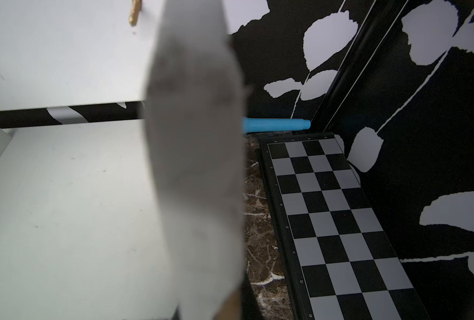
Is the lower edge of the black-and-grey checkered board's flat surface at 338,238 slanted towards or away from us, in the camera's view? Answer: Towards
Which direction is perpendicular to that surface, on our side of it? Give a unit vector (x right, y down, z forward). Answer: x=0.06, y=-0.55, z=-0.83
